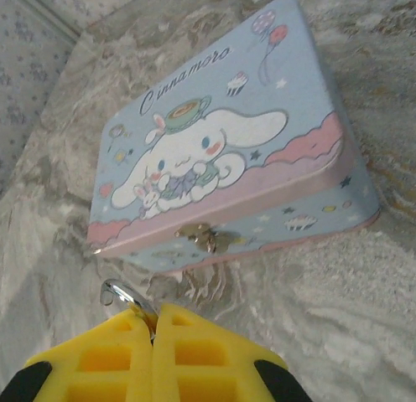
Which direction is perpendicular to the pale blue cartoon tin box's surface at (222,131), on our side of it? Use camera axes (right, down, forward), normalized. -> (-0.57, -0.38, -0.73)
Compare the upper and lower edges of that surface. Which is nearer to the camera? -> the lower edge
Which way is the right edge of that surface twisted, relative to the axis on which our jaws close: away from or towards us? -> towards us
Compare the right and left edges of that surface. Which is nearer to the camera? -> the right edge
